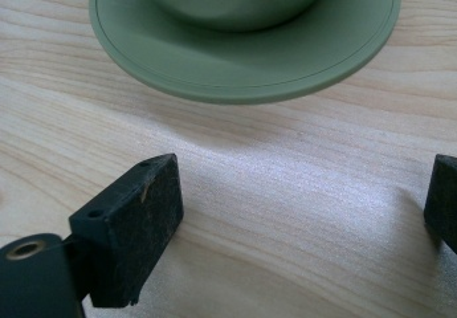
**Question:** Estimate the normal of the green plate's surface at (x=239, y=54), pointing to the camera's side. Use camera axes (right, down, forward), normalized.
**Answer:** x=-0.16, y=-0.42, z=-0.89

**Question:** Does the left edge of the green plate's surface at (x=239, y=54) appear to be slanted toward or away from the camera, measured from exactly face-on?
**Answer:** away

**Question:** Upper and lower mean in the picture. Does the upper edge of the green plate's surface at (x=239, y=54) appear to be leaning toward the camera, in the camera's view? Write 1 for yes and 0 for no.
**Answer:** 0

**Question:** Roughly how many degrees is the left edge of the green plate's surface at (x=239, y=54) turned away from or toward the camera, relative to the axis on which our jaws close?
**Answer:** away by 1°

